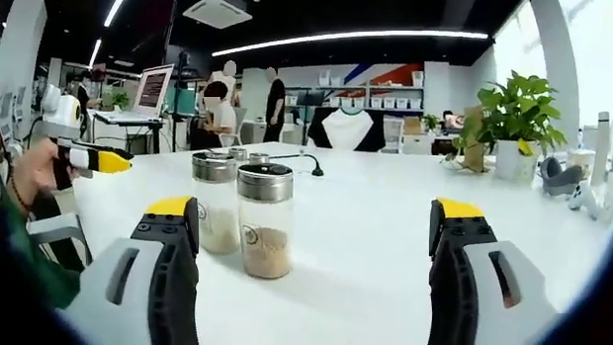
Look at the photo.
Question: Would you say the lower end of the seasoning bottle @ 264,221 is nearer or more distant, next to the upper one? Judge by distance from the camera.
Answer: more distant

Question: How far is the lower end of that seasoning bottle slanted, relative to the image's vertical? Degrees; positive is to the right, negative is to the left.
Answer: 3

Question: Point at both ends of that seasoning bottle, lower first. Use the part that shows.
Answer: 268,278 and 263,163

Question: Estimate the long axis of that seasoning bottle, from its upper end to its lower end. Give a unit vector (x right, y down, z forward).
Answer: x=-0.04, y=0.96, z=0.26

